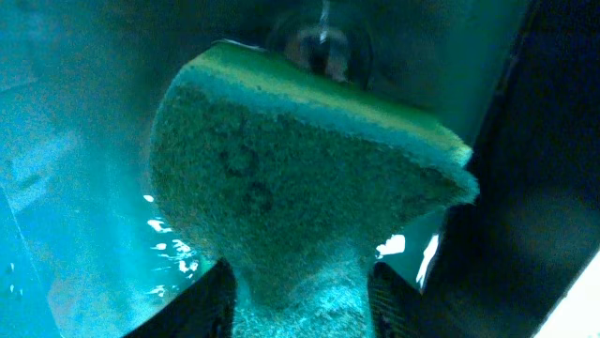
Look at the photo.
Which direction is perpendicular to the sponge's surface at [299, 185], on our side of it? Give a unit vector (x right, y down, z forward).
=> [-0.03, 0.48, -0.88]
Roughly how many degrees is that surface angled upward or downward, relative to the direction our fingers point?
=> downward by 3°
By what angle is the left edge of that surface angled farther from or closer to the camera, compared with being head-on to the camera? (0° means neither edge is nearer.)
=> farther from the camera by 2°
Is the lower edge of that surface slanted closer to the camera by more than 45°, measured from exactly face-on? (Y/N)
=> N
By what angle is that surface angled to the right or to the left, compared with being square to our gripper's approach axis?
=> to the left by 1°
